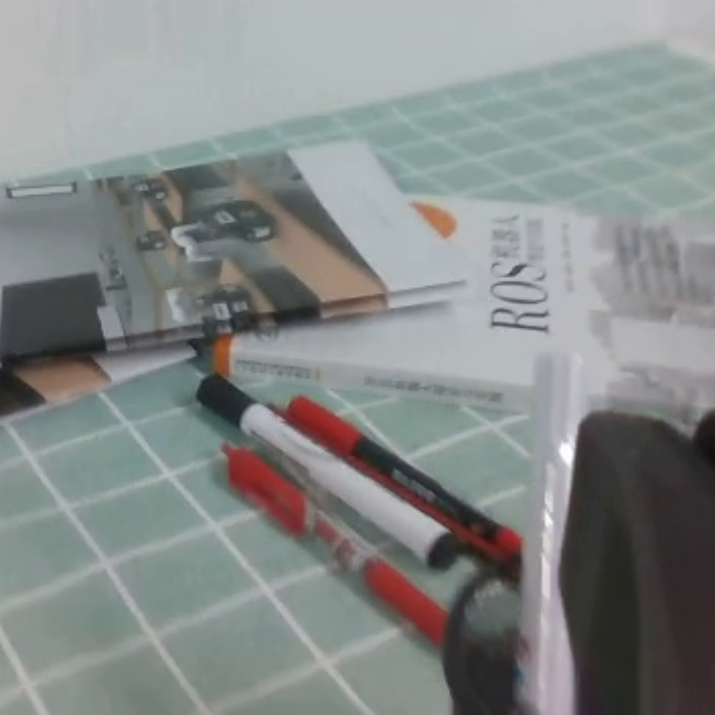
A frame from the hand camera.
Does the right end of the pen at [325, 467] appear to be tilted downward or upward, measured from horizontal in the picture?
downward
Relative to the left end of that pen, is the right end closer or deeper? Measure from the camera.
closer
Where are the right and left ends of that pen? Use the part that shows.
[455, 558] and [201, 382]
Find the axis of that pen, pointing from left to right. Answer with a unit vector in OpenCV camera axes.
x=0.71, y=0.41, z=-0.58
